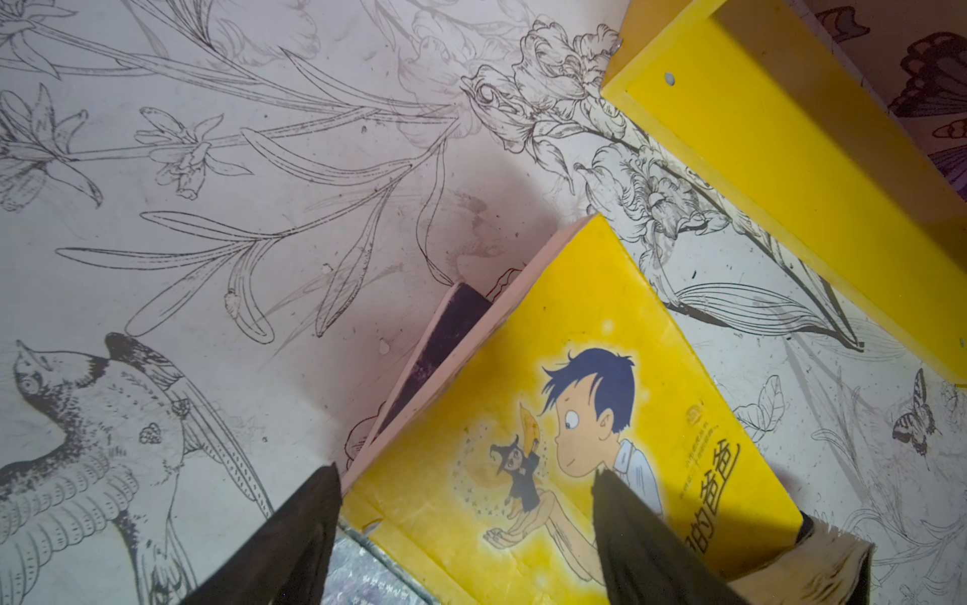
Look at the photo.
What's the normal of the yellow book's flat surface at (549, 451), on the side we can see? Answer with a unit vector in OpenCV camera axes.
x=0.36, y=0.01, z=-0.93
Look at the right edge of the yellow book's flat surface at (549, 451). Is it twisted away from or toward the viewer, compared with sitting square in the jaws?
away
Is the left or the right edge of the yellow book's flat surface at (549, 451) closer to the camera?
left
